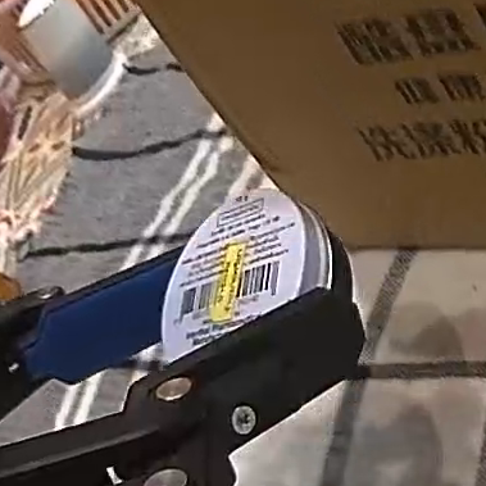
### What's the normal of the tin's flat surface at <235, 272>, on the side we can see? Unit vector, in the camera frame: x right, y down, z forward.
(-0.68, -0.46, -0.57)

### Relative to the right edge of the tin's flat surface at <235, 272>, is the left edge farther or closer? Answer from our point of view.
Farther

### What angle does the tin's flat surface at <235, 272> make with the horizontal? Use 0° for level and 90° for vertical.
6 degrees

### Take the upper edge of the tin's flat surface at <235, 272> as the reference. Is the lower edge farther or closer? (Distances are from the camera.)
Closer

